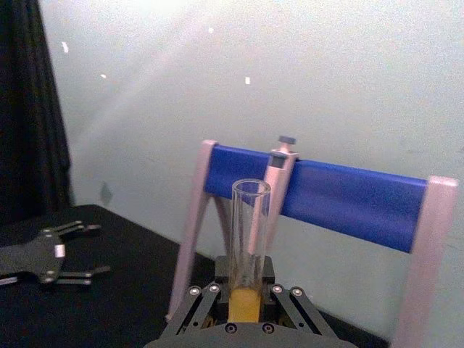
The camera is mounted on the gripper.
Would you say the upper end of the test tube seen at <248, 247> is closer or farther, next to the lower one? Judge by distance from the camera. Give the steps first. Ends: upper <252, 179>; lower <243, 322>
Axis, lower to upper (right, down, forward): x=0.04, y=-0.94, z=-0.33
Result: closer
